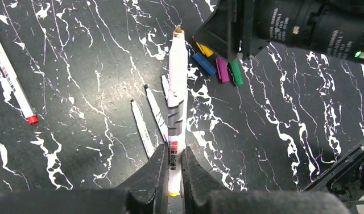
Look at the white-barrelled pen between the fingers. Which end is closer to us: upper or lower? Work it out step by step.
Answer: Ends: upper column 180, row 26; lower column 174, row 196
Axis, lower to upper (right, down, forward): x=0.04, y=-0.84, z=-0.54
Result: the upper end
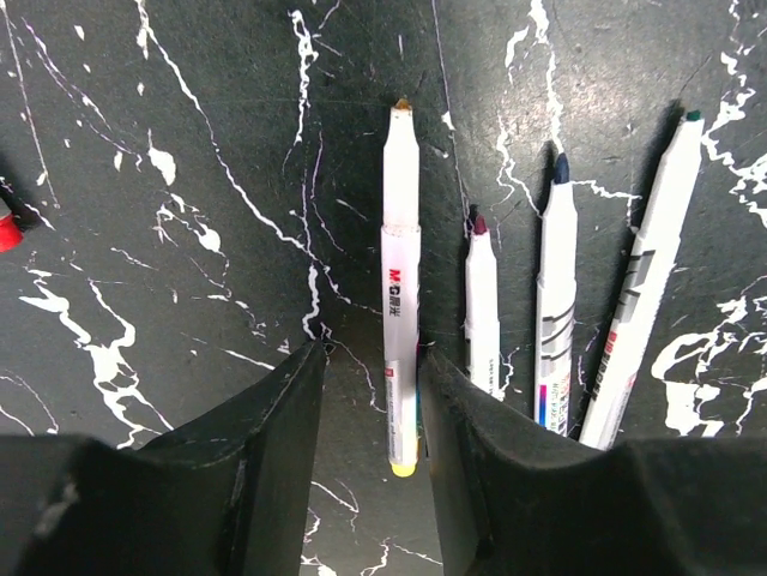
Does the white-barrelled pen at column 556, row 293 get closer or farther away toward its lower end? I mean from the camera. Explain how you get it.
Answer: Ends: lower column 548, row 432; upper column 563, row 154
Axis, upper to lower (right, down, forward): x=0.15, y=0.84, z=0.52
Result: farther away
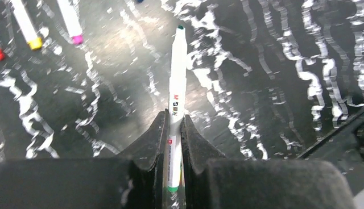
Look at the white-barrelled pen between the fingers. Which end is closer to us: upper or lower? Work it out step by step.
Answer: Ends: upper column 181, row 25; lower column 172, row 191
Axis, lower to upper (right, down, forward): x=0.05, y=-0.85, z=-0.52
Result: the upper end
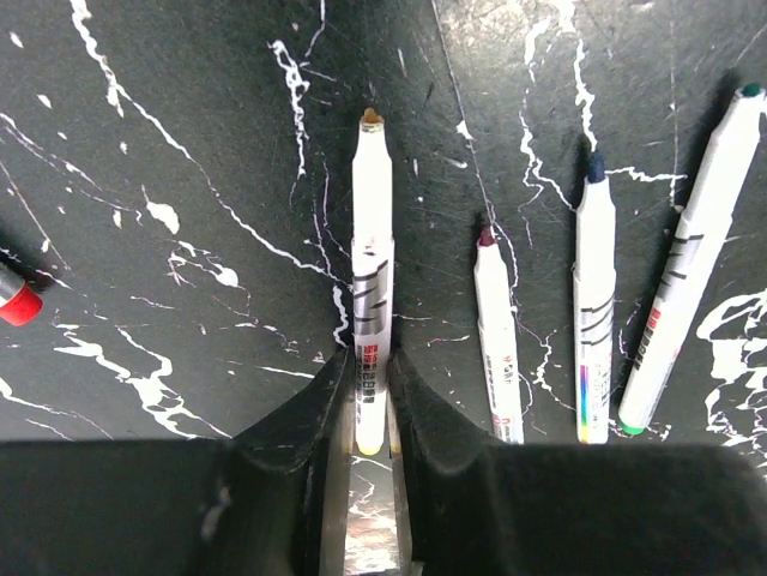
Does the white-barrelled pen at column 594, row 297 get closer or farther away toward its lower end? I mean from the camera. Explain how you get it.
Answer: Ends: lower column 591, row 443; upper column 594, row 151
Axis, upper to lower (right, down, forward): x=0.29, y=0.70, z=0.66
Result: farther away
